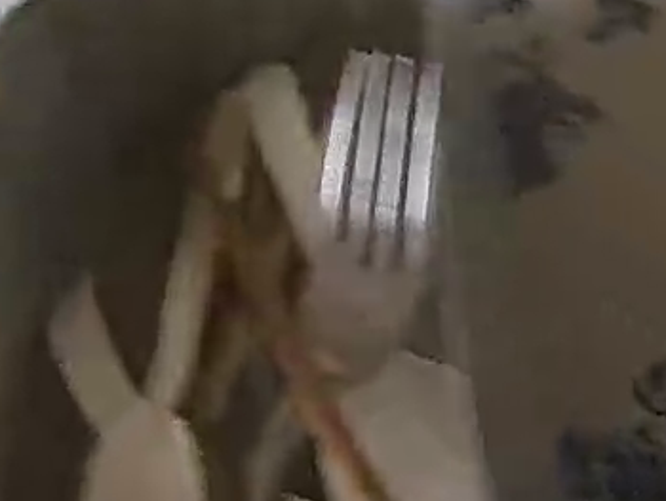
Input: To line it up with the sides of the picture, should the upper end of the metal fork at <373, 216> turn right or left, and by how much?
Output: turn it 7 degrees left
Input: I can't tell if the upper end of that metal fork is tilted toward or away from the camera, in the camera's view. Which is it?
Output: away
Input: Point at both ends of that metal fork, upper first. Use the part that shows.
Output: <396, 54> and <359, 378>
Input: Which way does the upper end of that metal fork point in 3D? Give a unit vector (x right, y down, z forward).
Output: x=0.11, y=-0.99, z=0.11
